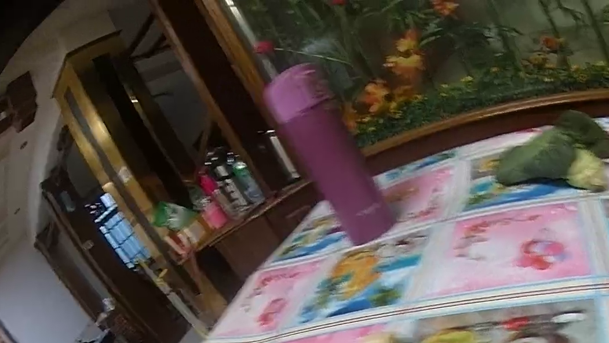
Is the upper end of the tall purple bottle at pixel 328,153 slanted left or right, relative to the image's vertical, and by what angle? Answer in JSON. {"direction": "left", "degrees": 29}
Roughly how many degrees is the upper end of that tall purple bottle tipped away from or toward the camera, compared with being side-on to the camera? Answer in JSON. {"direction": "toward", "degrees": 6}
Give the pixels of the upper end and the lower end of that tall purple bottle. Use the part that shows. 282,72 and 375,237
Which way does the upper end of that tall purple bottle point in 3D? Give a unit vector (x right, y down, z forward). (-0.51, -0.85, -0.11)
